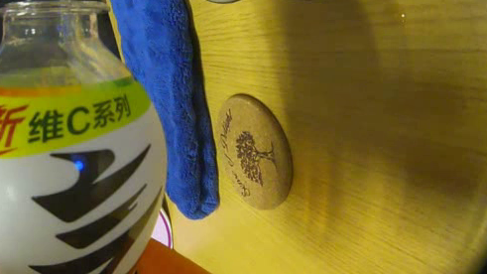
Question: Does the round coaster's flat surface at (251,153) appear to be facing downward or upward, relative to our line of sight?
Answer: Downward

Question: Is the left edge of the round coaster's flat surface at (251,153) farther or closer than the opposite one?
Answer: Farther

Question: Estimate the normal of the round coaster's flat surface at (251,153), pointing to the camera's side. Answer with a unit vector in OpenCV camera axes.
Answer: x=-0.80, y=0.35, z=-0.48

